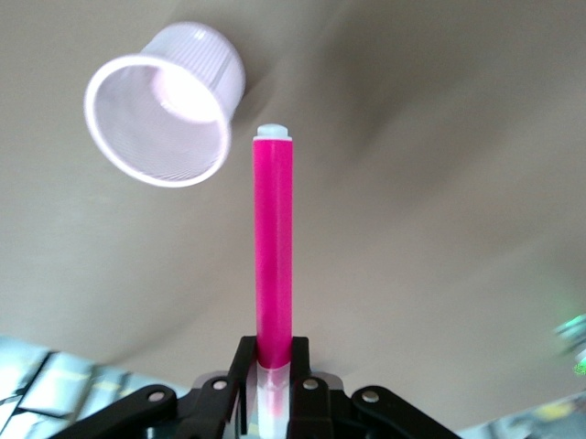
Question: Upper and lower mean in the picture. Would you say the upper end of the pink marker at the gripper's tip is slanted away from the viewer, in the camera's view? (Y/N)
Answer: N

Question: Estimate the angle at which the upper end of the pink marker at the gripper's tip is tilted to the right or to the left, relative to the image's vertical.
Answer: 0 degrees

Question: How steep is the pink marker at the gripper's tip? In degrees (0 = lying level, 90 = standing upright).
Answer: 27 degrees

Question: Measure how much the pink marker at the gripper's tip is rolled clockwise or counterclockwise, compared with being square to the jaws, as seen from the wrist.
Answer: 2 degrees CW

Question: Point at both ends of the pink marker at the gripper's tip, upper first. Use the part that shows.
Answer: x=273, y=124 and x=274, y=368

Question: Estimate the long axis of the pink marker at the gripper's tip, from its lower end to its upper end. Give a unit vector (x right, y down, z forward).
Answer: (0.01, -0.97, -0.24)

